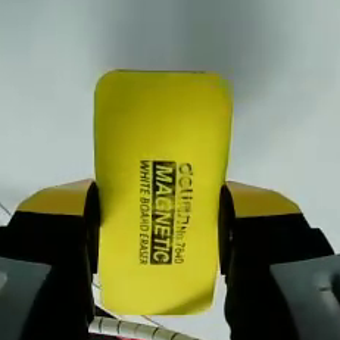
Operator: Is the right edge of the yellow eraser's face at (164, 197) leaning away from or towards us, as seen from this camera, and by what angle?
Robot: Away by 4 degrees
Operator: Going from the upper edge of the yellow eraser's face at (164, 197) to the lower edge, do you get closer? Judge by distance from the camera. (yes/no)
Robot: No
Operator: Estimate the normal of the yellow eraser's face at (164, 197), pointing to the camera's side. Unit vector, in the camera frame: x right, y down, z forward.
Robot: (0.08, 0.27, -0.96)
